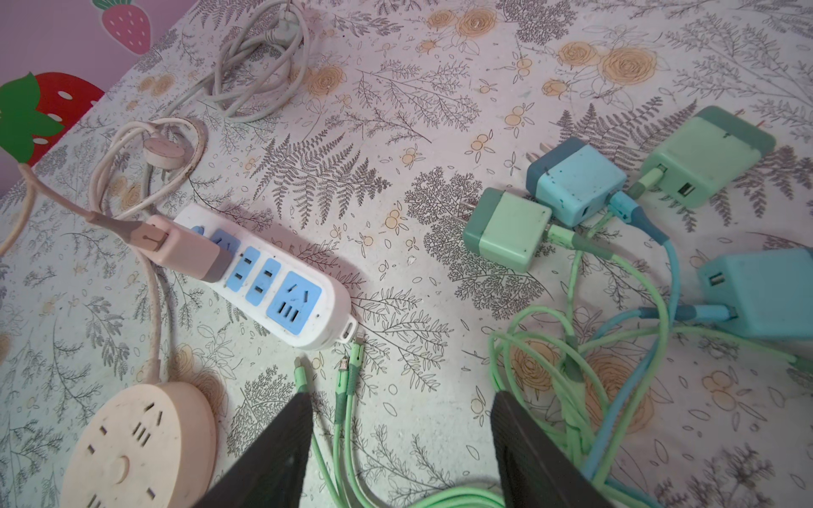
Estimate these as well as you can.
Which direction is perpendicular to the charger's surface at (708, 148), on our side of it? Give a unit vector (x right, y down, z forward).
[-0.31, -0.29, -0.90]

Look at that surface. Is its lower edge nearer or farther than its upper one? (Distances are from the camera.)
nearer

